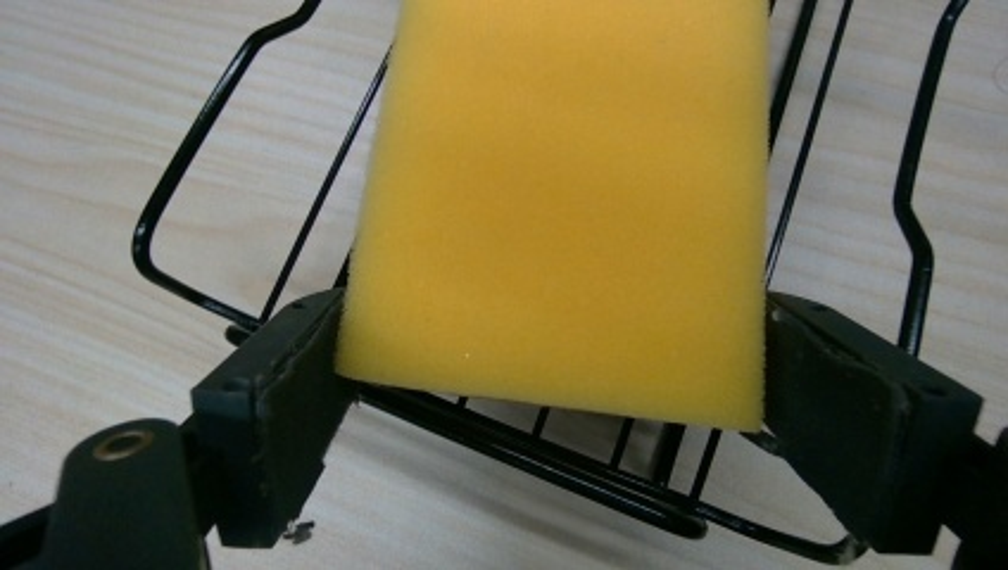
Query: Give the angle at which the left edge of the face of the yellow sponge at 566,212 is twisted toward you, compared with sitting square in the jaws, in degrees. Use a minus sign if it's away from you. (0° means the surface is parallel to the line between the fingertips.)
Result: -3
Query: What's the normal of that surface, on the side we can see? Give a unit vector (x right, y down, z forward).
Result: x=-0.05, y=-0.01, z=-1.00
